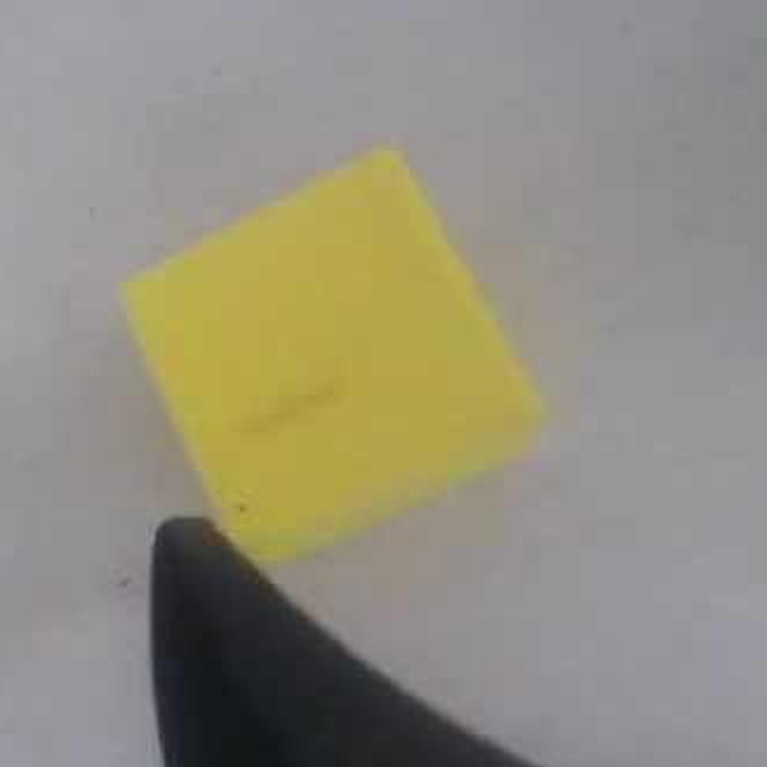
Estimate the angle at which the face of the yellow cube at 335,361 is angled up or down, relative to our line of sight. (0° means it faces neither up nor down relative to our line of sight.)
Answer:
15° up
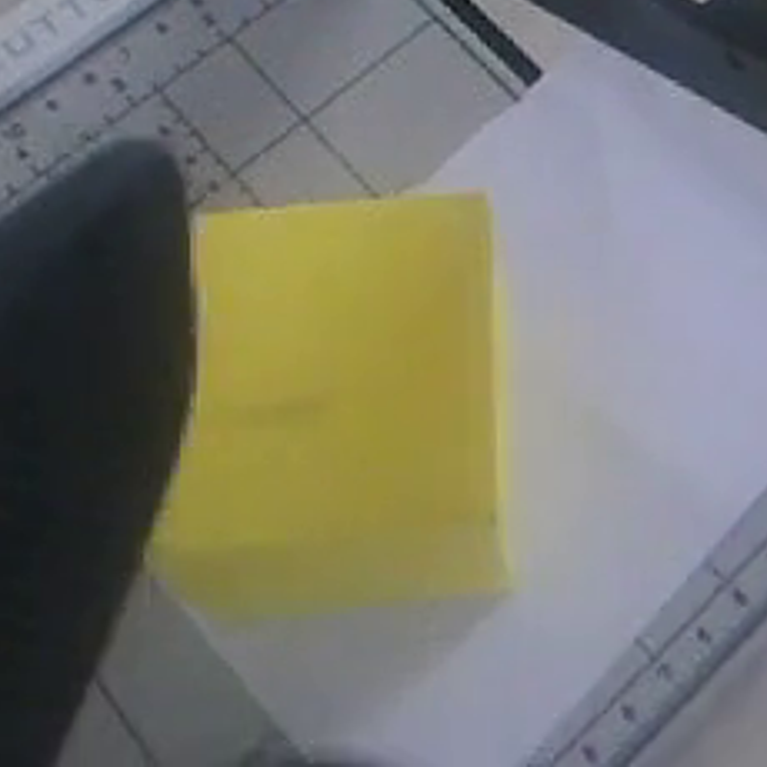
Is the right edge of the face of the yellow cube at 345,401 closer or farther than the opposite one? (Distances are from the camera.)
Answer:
Closer
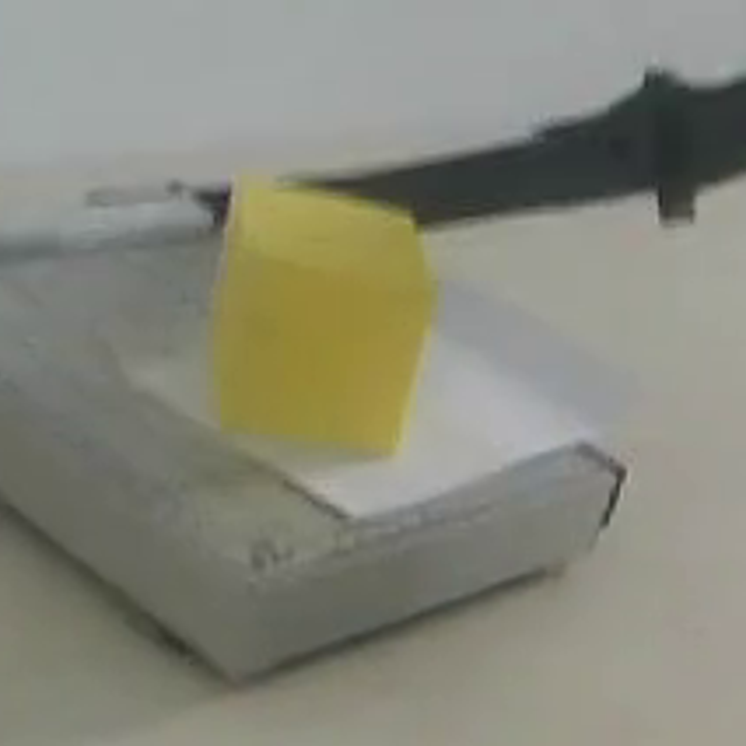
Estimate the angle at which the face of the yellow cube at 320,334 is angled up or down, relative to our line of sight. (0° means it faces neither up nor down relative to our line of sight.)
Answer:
24° down
